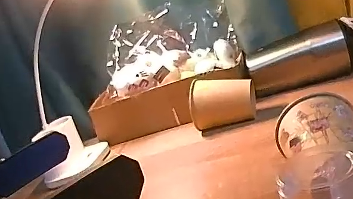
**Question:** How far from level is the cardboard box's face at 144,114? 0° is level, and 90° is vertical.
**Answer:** 84°

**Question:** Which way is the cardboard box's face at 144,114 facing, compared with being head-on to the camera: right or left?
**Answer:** left

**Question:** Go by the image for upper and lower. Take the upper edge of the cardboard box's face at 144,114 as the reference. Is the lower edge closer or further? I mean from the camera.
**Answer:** further

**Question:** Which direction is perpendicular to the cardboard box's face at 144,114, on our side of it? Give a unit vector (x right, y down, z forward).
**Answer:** x=-0.16, y=0.39, z=-0.91

